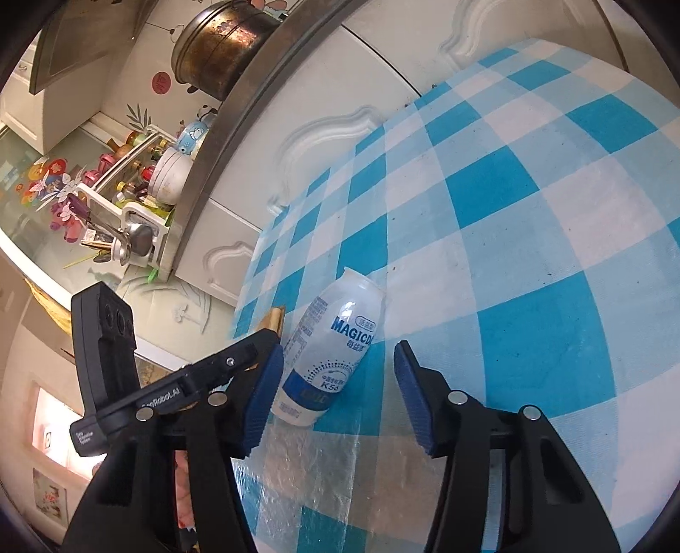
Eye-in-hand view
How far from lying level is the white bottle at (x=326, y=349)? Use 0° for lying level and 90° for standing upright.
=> 5°
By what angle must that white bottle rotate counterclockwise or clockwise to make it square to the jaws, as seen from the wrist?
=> turn it CCW by 27°
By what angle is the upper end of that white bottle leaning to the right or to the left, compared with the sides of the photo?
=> right by 27°
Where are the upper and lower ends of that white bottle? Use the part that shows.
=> (x=363, y=274) and (x=288, y=423)
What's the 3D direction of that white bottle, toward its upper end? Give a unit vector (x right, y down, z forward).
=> [0.44, -0.90, 0.04]
